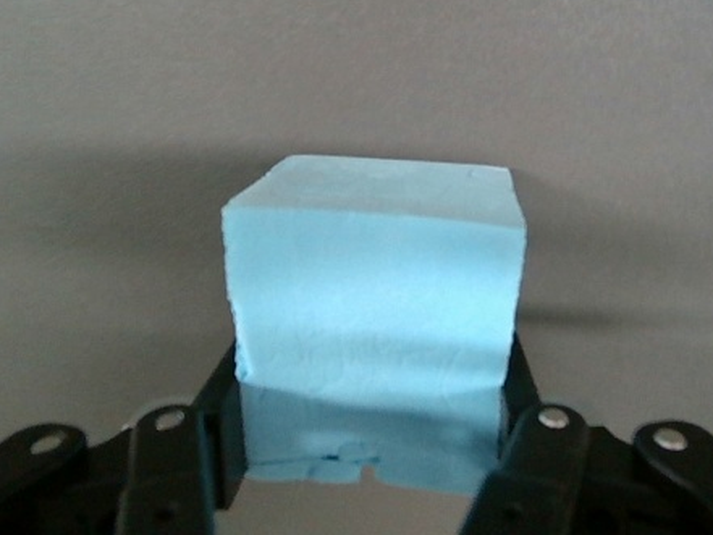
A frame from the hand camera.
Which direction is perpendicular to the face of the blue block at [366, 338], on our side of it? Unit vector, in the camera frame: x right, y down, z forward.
(-0.11, 0.39, -0.91)

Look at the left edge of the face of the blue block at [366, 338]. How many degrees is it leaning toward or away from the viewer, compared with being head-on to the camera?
6° away

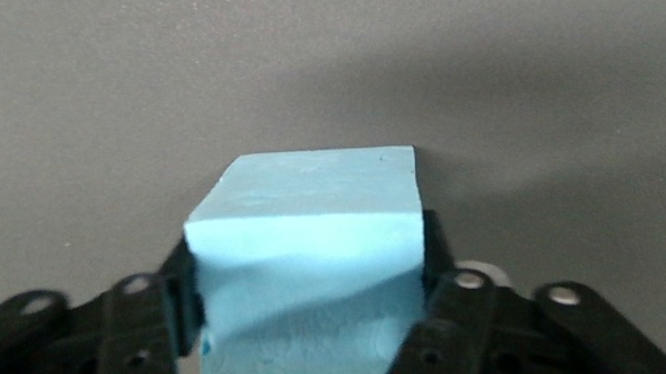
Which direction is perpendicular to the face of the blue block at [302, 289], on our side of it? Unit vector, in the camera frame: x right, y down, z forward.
(-0.08, 0.33, -0.94)

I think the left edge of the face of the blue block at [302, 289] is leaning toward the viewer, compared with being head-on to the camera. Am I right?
No

